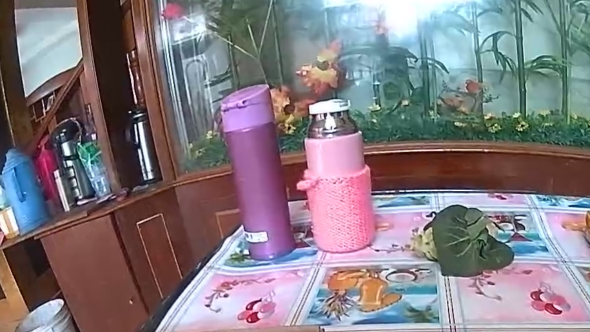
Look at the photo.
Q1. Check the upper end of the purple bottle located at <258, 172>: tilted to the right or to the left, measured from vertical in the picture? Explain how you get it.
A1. Ends: upper <244, 87>; lower <275, 257>
Result: left

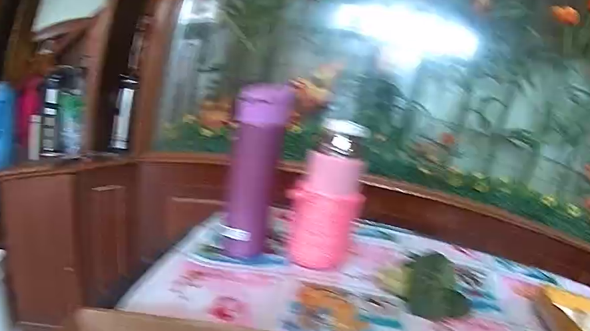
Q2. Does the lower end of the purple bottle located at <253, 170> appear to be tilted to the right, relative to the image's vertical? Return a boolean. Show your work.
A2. Ends: lower <241, 258>; upper <271, 83>
Result: false

